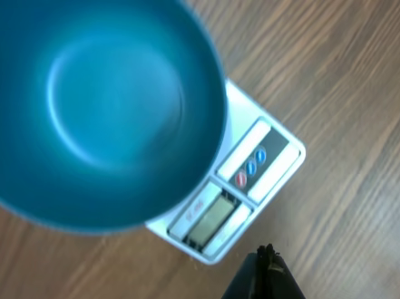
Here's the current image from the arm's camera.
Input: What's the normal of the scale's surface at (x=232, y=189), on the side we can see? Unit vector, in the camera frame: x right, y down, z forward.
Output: x=-0.01, y=0.19, z=-0.98
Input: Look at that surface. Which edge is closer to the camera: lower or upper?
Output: Upper.
